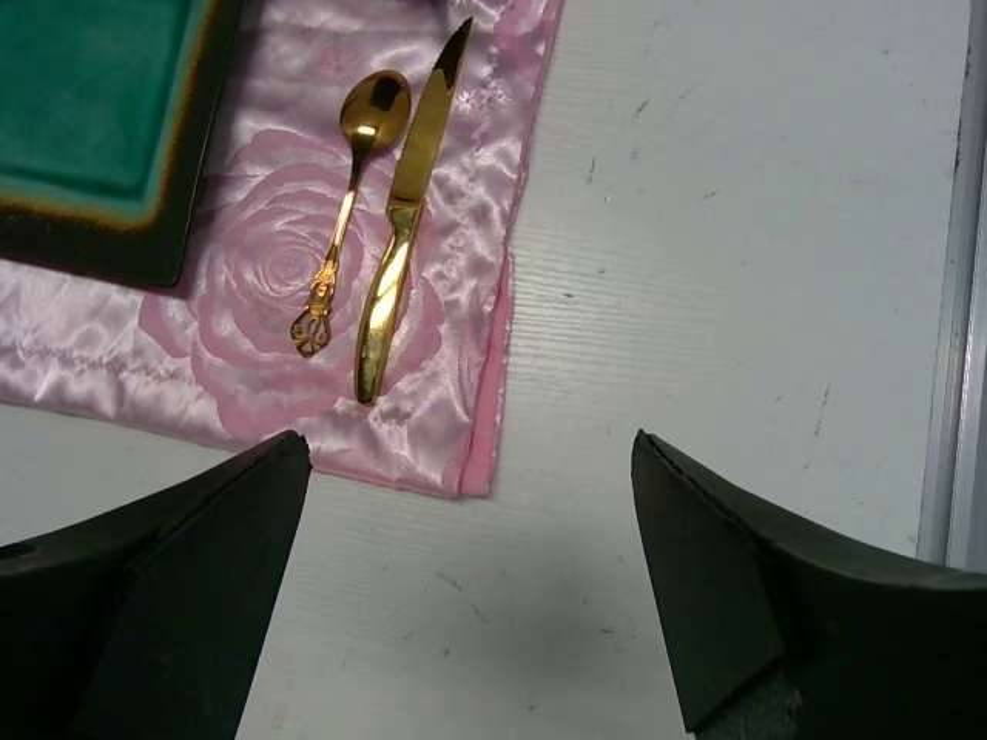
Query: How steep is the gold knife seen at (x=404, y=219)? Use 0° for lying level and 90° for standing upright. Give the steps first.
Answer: Ends: upper (x=456, y=14); lower (x=357, y=402)
Axis, lower to upper (right, down, forward): [0.23, -0.97, 0.07]
Up: [-0.03, -0.07, -1.00]
Result: 1°
